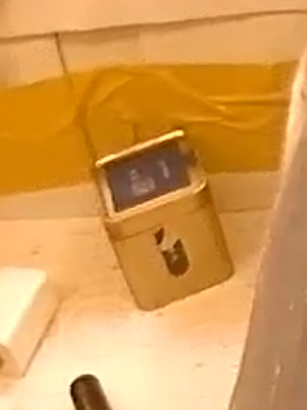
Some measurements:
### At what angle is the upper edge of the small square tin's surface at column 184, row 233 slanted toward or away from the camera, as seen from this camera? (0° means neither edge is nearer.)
toward by 36 degrees

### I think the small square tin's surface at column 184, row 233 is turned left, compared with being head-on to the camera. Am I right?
no

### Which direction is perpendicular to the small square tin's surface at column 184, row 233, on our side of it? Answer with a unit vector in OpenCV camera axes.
x=0.16, y=0.55, z=-0.82

